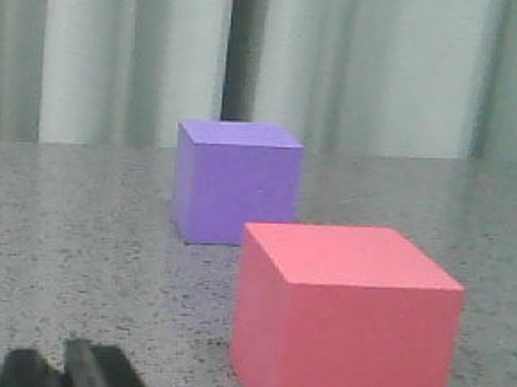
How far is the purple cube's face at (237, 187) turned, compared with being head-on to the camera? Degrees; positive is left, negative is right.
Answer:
-13
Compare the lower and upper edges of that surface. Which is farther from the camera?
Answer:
lower
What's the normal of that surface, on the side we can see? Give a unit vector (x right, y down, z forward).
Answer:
[0.23, 0.34, -0.91]
